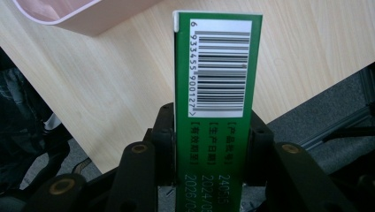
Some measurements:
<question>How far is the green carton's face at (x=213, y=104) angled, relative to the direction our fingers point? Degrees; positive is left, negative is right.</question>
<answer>-2</answer>
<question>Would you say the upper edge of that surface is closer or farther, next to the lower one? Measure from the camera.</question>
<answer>Closer</answer>
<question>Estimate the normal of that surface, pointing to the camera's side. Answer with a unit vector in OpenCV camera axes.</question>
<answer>x=0.05, y=0.29, z=-0.96</answer>
